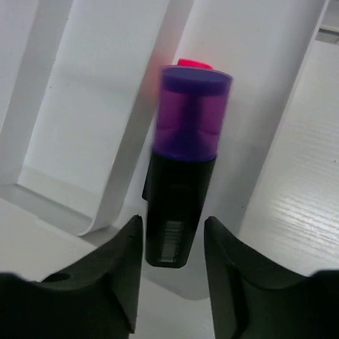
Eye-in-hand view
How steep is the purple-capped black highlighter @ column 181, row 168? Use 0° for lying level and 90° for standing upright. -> 11°
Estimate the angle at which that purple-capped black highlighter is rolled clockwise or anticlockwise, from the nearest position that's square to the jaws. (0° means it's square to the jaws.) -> clockwise by 10°
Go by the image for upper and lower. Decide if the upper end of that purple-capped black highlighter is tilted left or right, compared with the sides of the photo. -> right
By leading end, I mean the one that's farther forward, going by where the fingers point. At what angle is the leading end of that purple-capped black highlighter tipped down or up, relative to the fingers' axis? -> up by 57°
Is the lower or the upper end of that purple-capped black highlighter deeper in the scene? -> the lower end
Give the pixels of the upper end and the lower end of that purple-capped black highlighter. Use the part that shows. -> column 197, row 67 and column 165, row 267
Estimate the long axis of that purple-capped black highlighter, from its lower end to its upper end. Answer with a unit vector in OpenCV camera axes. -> [0.14, -0.96, -0.24]
